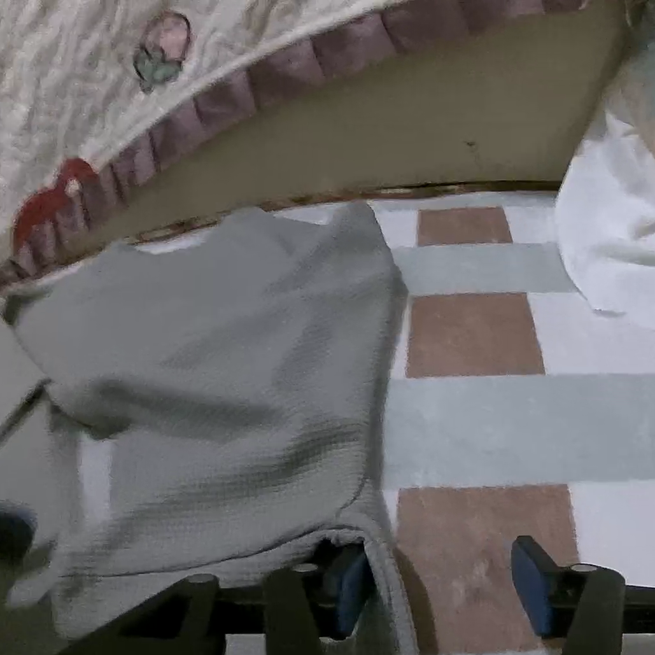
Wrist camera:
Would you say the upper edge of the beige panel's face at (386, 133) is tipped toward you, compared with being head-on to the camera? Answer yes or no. yes
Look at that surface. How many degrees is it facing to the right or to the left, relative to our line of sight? 5° to the left
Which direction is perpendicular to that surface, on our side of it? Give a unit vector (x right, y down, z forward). x=-0.14, y=0.69, z=-0.71
